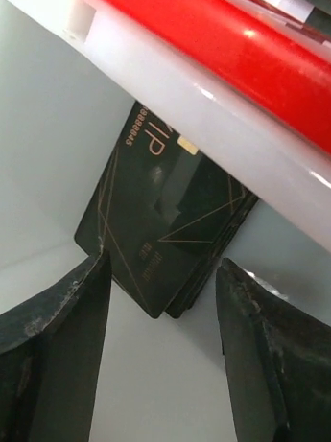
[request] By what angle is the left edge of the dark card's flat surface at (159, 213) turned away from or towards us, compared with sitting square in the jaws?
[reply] away by 28°
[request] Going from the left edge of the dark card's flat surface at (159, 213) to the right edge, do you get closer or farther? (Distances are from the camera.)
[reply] closer
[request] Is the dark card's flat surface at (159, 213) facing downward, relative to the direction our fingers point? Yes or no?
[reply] no
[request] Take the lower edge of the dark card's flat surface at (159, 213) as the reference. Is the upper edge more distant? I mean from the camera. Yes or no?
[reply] no
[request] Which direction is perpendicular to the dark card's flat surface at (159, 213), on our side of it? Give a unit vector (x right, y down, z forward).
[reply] x=-0.47, y=0.26, z=-0.84
